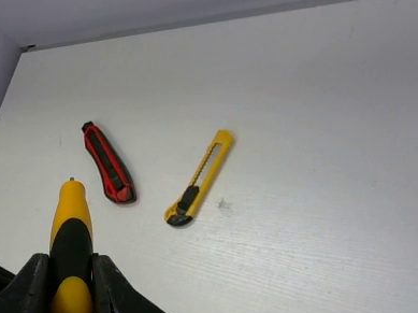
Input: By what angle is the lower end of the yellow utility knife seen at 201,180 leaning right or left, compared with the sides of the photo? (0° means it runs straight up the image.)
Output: 30 degrees left
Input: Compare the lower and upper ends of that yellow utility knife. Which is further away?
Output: Upper
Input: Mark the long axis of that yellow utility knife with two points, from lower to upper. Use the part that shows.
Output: 174,227 and 229,132
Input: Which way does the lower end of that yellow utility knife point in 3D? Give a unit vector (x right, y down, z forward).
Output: (-0.46, 0.83, -0.31)
